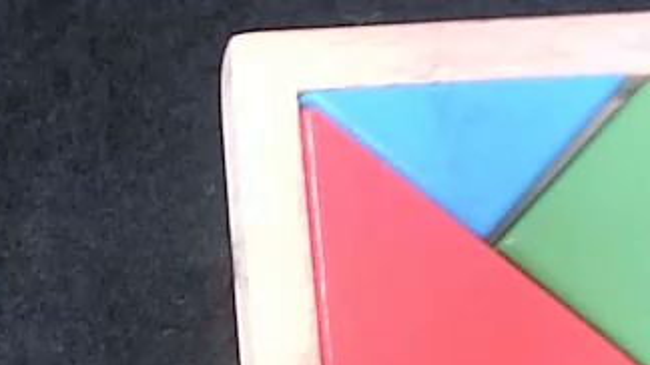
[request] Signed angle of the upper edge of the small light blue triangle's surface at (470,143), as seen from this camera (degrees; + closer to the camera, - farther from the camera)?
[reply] -28
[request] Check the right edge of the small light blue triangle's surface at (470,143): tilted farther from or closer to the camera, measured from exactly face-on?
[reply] Farther.
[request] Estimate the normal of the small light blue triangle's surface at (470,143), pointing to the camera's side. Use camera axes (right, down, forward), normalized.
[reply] [0.27, -0.41, -0.87]
